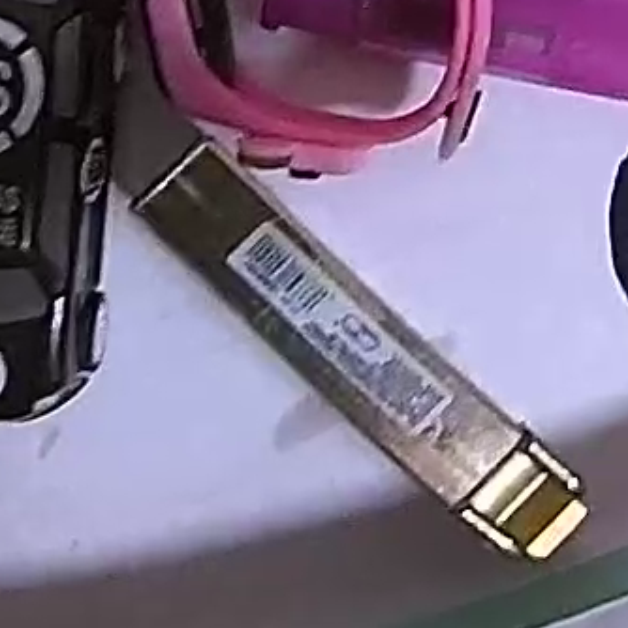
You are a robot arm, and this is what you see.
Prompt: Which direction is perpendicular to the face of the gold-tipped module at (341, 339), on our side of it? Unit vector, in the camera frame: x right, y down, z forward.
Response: [0.13, 0.11, -0.99]

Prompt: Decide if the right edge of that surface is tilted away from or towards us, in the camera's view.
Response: away

